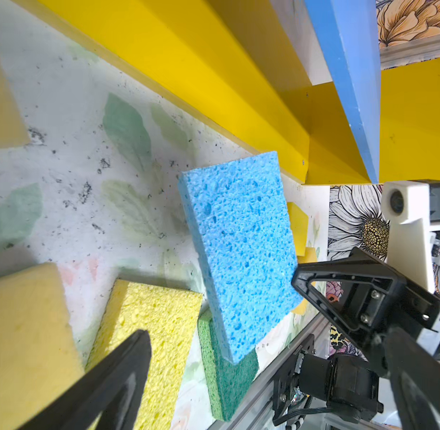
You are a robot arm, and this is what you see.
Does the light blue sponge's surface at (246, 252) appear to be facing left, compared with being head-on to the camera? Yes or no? No
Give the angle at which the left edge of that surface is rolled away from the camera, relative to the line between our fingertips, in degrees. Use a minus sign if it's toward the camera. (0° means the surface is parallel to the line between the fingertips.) -41
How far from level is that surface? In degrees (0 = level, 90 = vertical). 21 degrees
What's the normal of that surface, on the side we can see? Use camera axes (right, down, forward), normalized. (0.50, 0.01, -0.87)
